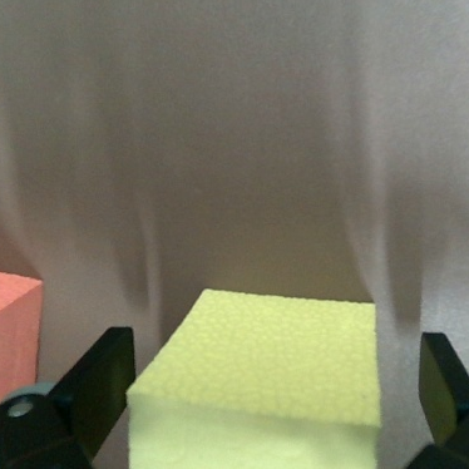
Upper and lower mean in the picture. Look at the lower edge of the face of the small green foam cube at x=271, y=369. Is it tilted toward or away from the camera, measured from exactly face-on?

toward the camera

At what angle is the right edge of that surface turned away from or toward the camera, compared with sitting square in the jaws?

6 degrees away from the camera

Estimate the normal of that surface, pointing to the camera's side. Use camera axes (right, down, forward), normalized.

x=0.05, y=-0.95, z=-0.30

